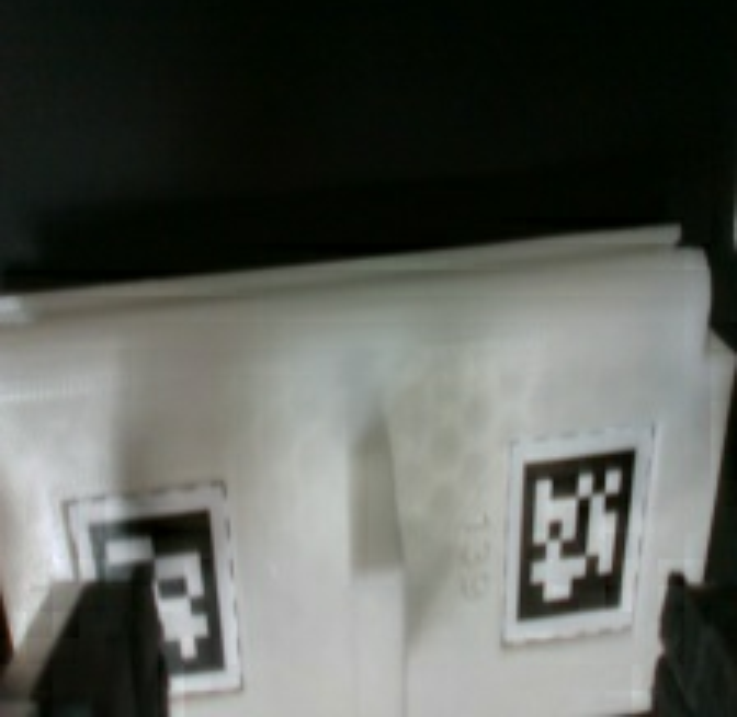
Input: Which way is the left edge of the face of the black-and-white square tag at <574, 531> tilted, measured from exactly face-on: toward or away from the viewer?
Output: toward
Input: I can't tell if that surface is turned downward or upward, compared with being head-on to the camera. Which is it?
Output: down
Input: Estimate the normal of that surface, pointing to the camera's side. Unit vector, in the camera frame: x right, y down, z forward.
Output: x=0.07, y=0.41, z=-0.91
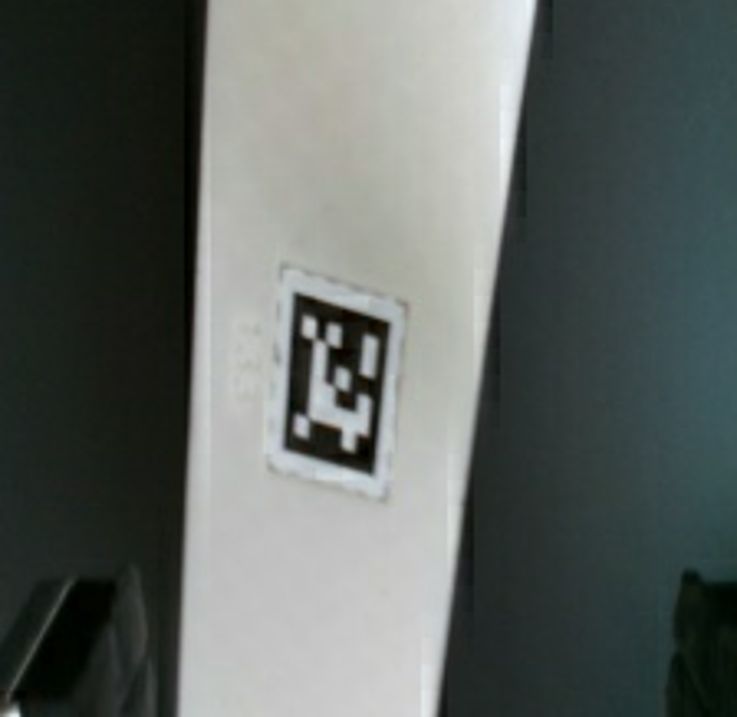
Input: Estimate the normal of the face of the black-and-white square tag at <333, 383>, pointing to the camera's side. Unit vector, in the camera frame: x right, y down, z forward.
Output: x=0.02, y=0.29, z=-0.96
